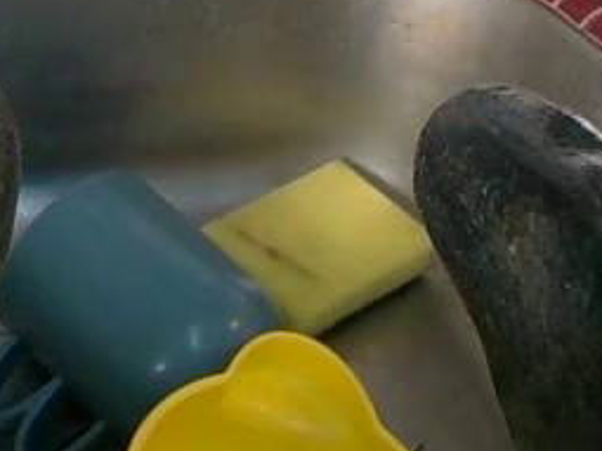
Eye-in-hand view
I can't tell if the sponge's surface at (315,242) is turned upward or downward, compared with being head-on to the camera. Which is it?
Up.

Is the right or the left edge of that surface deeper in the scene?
Right.

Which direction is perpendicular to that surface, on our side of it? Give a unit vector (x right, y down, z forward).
[0.19, -0.69, -0.70]

